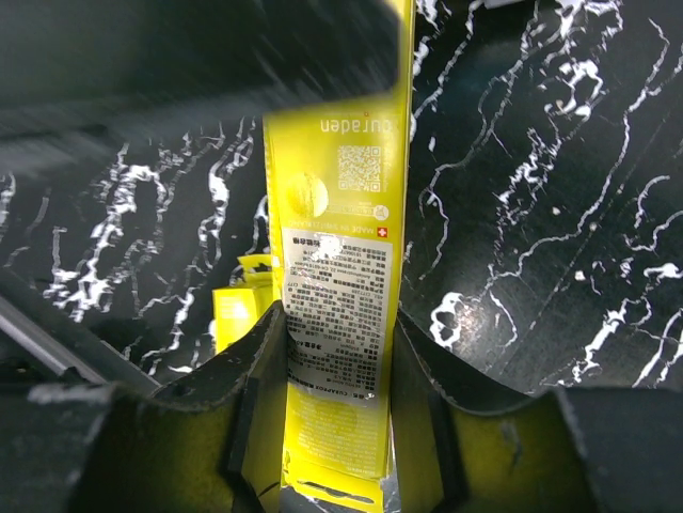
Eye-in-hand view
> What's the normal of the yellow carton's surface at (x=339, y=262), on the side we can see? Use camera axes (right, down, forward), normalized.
x=-0.31, y=0.27, z=-0.91
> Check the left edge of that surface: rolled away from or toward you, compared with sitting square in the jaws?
Away.
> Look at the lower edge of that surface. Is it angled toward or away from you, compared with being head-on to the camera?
Away.
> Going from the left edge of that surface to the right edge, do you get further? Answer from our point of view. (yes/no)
No.
